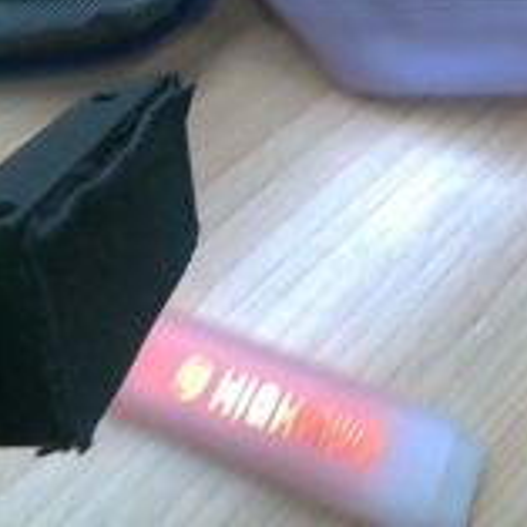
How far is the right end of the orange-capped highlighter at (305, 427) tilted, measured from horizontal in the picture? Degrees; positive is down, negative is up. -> 20
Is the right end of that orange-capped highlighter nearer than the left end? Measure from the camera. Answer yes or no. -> yes
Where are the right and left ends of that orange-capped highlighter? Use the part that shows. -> (475, 490) and (133, 364)
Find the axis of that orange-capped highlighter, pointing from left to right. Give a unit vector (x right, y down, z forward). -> x=0.90, y=0.33, z=-0.28
